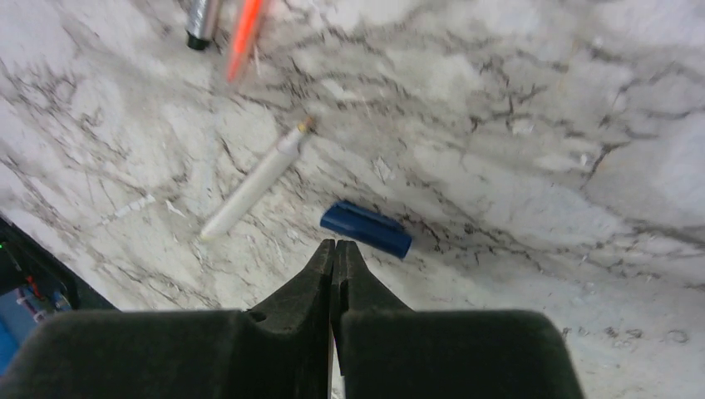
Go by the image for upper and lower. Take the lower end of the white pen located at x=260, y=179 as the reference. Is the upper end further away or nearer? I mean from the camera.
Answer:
nearer
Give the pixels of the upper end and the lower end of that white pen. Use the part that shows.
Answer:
x=313, y=119 and x=204, y=242
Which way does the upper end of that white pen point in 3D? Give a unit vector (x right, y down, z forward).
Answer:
x=0.63, y=-0.51, z=-0.59
